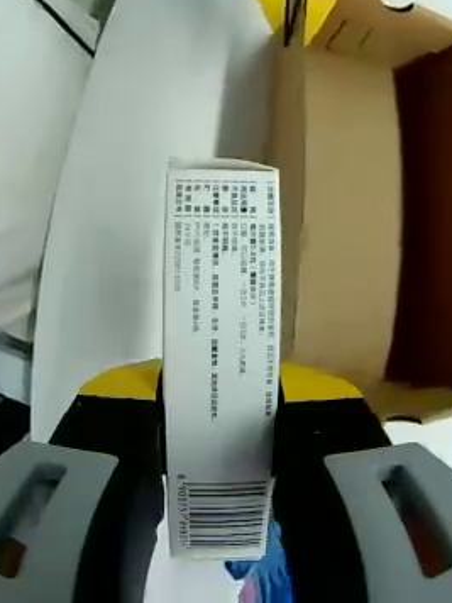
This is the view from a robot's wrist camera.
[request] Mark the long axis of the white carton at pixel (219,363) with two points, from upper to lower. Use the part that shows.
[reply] (225,161) and (210,558)
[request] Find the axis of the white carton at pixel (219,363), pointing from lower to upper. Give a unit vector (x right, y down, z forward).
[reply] (0.03, -1.00, -0.09)
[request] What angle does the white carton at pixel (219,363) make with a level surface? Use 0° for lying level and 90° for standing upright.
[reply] 0°
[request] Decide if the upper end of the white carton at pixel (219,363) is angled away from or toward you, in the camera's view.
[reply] Toward
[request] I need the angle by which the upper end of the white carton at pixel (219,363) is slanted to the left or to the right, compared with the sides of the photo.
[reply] Right by 2°
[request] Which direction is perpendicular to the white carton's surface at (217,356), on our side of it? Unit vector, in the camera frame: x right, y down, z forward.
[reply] (0.12, 0.08, -0.99)
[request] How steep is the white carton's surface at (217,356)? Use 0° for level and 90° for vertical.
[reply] 3°
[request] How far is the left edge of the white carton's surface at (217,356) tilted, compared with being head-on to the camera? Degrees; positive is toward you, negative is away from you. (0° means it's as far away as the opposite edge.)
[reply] 6
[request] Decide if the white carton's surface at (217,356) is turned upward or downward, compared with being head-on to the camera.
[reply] Down
